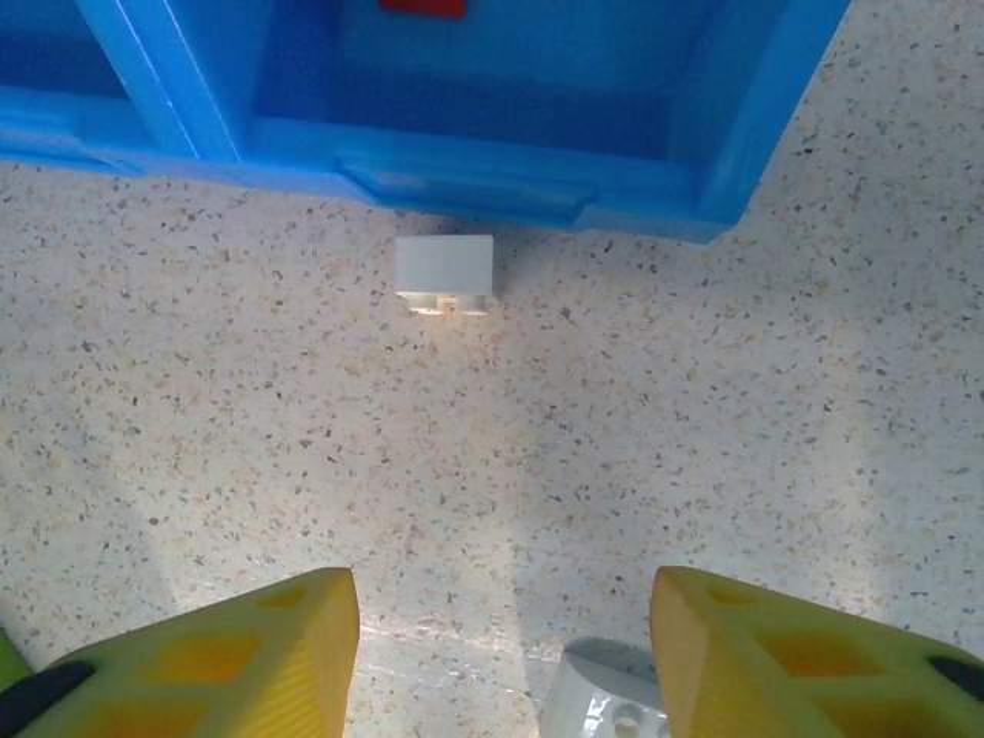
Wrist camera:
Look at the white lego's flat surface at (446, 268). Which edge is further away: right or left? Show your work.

Normal (right, down, forward): x=-0.10, y=0.04, z=-0.99
Result: the left edge

